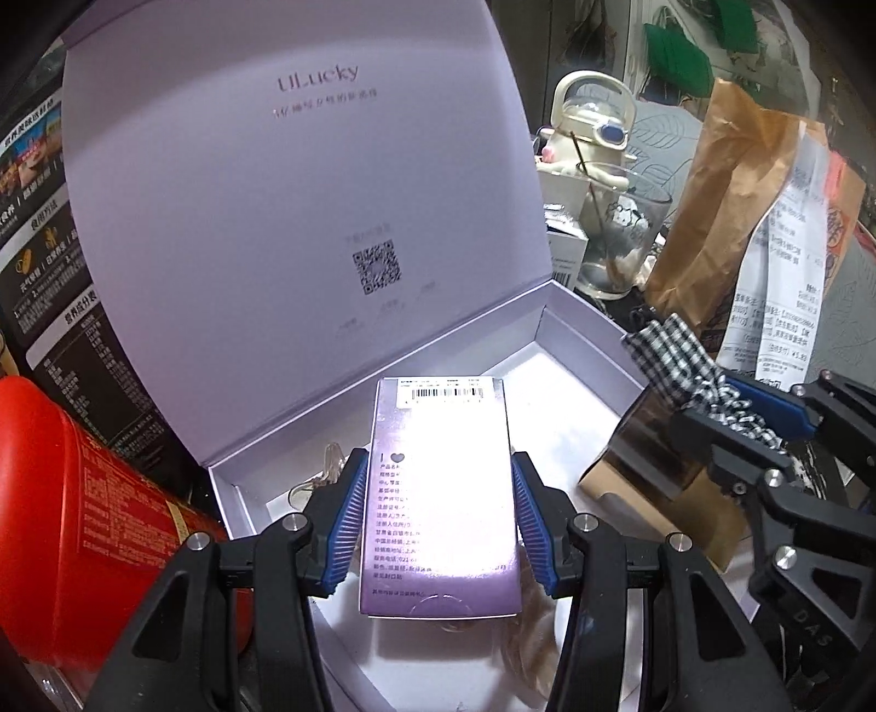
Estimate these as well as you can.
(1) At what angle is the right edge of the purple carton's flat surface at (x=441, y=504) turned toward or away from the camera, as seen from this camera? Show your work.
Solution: Normal (right, down, forward): x=0.01, y=-0.59, z=-0.81
Result: away from the camera by 1 deg
